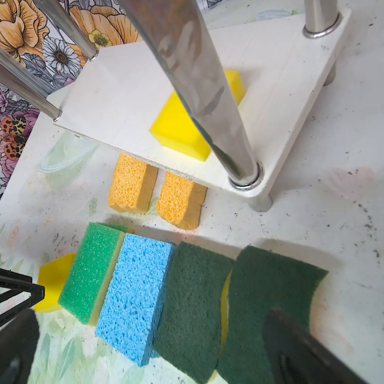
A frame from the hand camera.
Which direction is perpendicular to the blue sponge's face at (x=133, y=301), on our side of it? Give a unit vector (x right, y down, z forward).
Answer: [-0.44, -0.39, -0.81]
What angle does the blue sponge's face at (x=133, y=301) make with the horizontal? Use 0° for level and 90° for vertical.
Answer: 0 degrees.
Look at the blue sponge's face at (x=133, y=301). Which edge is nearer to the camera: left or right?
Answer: The right edge.
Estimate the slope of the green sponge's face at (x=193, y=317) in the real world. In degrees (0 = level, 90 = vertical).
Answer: 2 degrees.
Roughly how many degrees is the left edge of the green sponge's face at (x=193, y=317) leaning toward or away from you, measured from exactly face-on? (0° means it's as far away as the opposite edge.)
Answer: Away from me by 23 degrees.
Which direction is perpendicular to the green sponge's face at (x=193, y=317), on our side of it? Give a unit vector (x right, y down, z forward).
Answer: [-0.40, -0.40, -0.82]
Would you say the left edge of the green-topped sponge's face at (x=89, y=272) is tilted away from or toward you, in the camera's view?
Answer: Away from me.
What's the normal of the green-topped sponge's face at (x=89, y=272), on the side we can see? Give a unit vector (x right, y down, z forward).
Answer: [-0.42, -0.40, -0.81]
